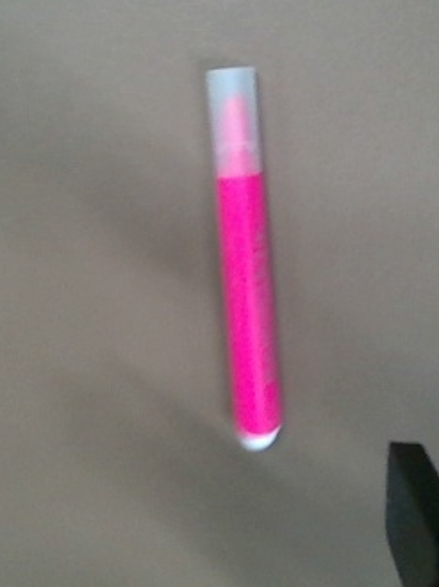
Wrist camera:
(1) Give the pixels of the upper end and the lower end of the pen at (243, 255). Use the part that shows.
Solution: (230, 67) and (257, 450)
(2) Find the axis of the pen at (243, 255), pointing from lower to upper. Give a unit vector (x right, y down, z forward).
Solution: [-0.08, -0.96, -0.27]
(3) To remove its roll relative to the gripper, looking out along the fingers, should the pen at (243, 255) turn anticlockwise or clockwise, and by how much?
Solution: turn it clockwise by 3 degrees
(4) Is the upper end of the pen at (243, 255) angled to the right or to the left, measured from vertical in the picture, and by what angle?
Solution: to the left by 4 degrees
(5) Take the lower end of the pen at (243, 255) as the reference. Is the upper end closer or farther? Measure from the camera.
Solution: closer
